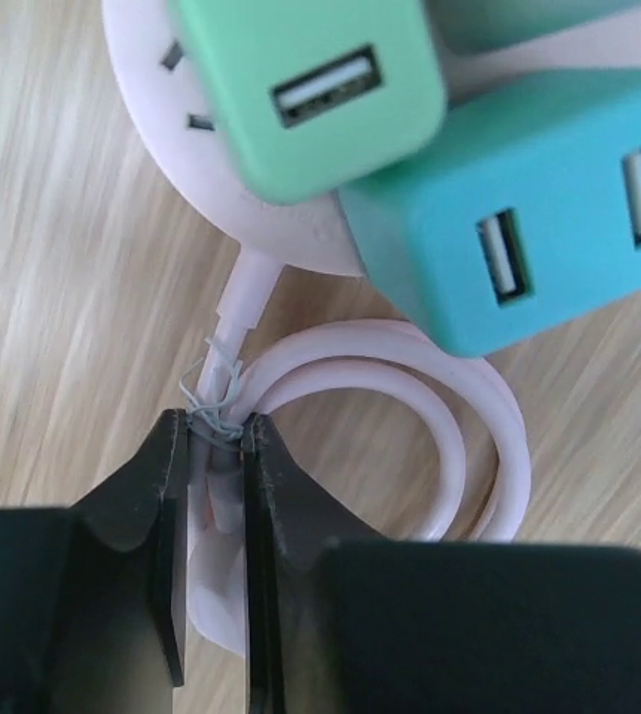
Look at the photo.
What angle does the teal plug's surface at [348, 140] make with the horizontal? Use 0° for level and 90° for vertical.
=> 7°
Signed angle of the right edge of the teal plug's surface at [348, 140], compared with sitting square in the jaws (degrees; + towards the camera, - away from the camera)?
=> -6
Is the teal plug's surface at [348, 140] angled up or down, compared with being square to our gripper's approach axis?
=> Up
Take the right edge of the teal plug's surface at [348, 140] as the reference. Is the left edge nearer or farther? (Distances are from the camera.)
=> Nearer
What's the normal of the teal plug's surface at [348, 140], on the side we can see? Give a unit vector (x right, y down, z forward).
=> x=0.23, y=0.45, z=-0.86
